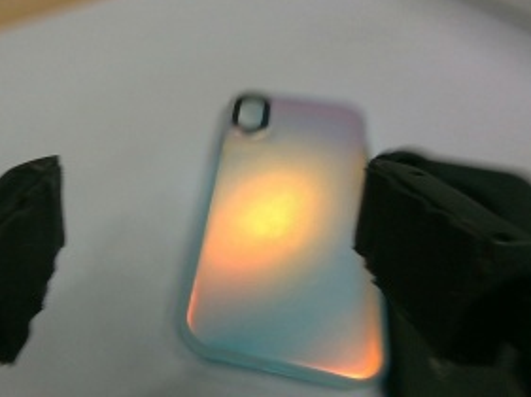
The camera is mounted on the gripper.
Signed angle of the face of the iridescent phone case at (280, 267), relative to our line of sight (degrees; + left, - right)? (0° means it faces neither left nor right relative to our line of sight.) -11
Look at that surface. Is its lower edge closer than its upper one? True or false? true
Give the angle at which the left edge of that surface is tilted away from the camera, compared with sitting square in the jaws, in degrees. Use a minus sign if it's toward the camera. 2
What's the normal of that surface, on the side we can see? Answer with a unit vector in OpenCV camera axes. (0.13, -0.58, -0.81)
